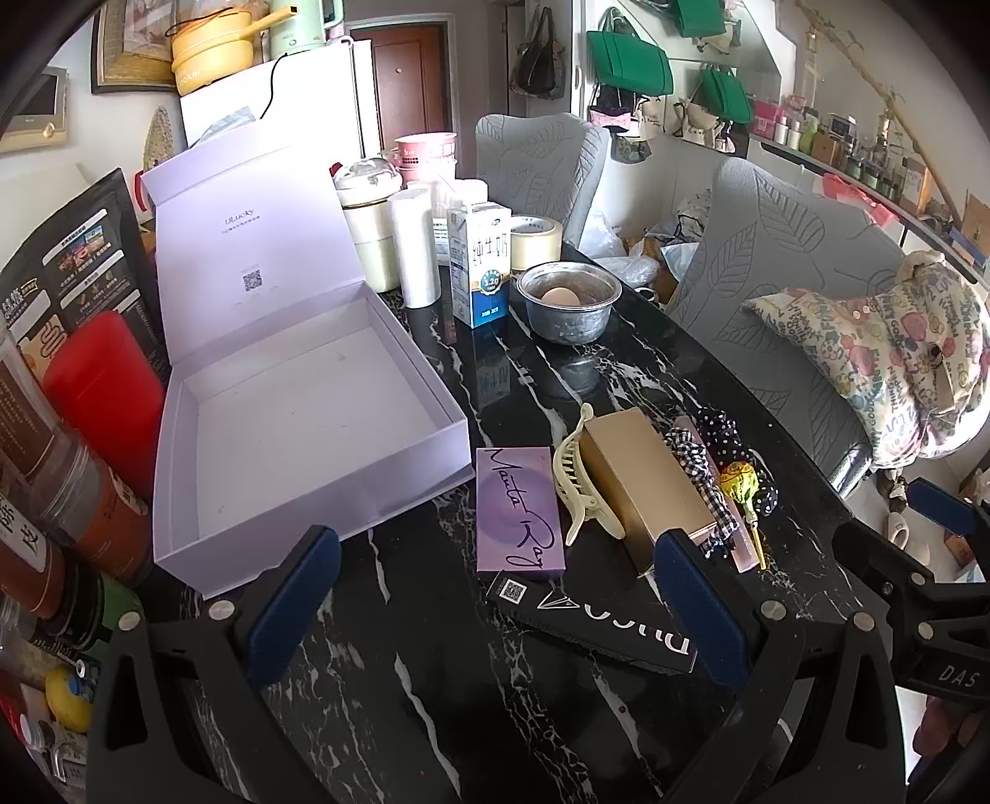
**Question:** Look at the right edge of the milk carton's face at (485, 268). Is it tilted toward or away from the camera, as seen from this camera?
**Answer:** away

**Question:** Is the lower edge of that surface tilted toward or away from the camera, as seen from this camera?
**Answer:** away

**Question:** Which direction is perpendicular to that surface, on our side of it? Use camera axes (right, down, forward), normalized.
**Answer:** [0.56, 0.58, -0.59]

